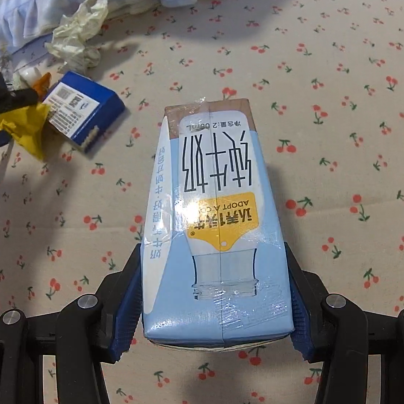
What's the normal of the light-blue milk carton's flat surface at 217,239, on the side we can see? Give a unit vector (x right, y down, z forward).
x=-0.13, y=-0.43, z=-0.89
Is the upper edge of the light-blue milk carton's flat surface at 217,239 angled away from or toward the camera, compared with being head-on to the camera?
Away.
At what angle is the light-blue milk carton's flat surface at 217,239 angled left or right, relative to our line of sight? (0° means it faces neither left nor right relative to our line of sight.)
Left by 5°.
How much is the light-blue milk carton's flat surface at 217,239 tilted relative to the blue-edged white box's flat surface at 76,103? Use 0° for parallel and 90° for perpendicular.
7°.
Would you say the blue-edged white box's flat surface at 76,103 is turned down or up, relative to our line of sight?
Up.
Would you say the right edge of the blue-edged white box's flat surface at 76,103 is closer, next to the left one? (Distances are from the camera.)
Yes.
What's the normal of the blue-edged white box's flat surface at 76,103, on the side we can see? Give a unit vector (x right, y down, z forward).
x=-0.19, y=-0.32, z=-0.93
